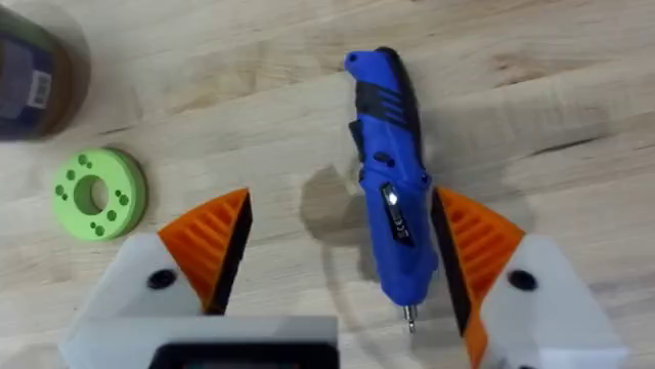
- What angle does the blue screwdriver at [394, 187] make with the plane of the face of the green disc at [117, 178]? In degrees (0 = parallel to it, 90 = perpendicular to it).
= 3°
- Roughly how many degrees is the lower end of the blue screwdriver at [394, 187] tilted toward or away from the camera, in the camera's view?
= 2° toward
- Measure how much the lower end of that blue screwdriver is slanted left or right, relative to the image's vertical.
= 7° right
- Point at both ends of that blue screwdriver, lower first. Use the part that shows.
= [413, 332] and [377, 47]
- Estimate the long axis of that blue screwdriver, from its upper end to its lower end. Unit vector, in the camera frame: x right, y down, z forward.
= [0.11, 0.99, -0.06]
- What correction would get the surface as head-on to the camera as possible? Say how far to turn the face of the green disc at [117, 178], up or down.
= 0°
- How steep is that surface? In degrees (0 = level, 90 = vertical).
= 1°
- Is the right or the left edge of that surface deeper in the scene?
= left
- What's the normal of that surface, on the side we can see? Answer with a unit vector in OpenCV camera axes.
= [-0.17, 0.01, -0.98]
